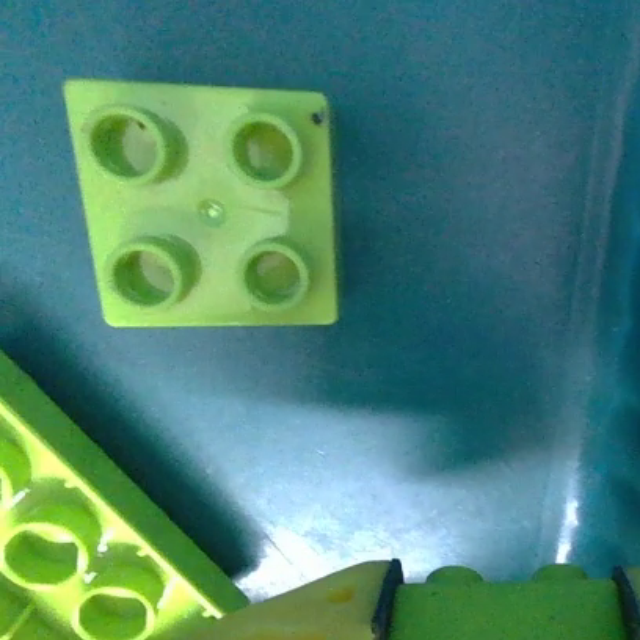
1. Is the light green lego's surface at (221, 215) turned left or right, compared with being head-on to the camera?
left
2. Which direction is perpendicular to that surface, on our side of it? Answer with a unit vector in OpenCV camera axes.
(-0.09, 0.25, -0.96)
